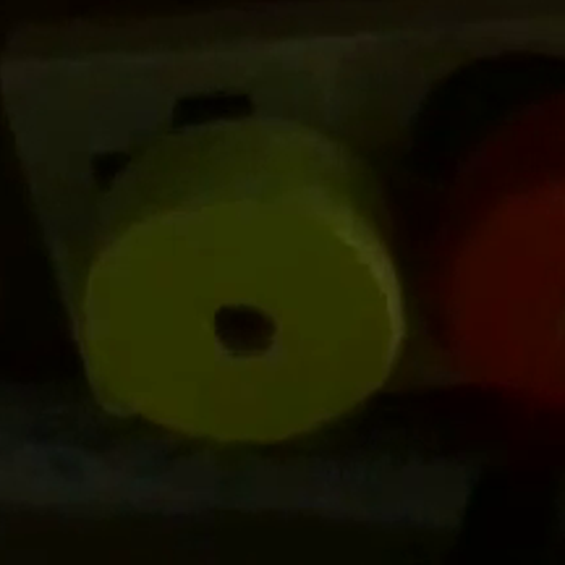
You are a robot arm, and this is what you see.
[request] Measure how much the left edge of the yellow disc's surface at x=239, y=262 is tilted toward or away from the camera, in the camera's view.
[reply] away by 6°
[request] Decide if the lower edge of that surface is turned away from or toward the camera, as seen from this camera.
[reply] away
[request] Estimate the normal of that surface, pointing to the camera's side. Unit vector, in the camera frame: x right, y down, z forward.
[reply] (-0.07, 0.58, -0.81)
